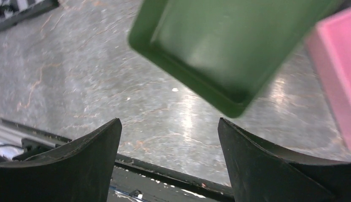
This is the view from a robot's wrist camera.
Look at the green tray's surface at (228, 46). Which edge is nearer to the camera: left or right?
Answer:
Right
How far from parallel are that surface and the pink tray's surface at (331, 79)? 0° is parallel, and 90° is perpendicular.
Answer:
87°
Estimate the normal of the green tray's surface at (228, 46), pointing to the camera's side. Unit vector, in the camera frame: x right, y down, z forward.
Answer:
[-0.41, 0.20, -0.89]
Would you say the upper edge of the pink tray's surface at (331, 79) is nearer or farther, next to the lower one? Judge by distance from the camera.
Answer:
Nearer
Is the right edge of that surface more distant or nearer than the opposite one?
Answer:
Nearer
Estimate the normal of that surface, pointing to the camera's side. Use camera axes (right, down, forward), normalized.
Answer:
[-0.80, 0.33, 0.50]
